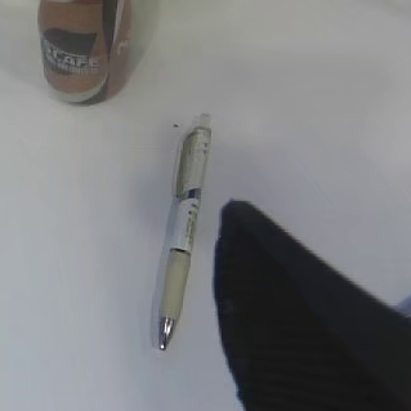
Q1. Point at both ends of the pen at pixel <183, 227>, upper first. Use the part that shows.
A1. <200, 114> and <165, 350>

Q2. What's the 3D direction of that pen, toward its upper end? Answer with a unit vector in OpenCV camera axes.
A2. x=0.14, y=-0.91, z=0.39

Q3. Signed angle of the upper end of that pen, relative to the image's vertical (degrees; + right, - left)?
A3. 8

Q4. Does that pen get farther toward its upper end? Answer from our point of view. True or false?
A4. True.

